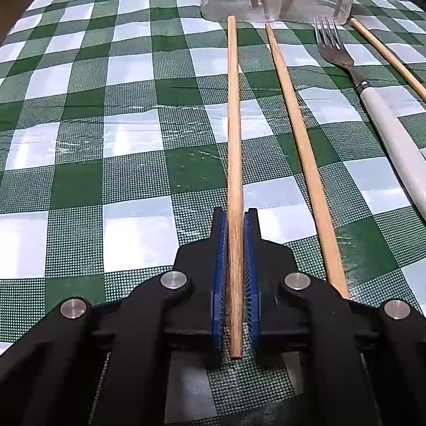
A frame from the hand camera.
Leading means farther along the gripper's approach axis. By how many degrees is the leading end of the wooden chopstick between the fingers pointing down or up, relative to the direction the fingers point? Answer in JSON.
{"direction": "up", "degrees": 28}
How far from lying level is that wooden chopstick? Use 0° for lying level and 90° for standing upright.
2°.
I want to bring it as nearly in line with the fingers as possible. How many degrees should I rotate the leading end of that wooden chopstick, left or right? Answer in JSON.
{"turn": "right", "degrees": 1}
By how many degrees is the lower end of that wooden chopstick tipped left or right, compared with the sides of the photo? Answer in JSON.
{"direction": "right", "degrees": 1}
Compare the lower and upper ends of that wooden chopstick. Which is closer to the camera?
Lower.
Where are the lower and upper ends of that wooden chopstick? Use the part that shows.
[237, 358] and [232, 16]
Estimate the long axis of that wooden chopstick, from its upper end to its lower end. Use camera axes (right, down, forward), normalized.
[-0.03, 0.84, -0.54]
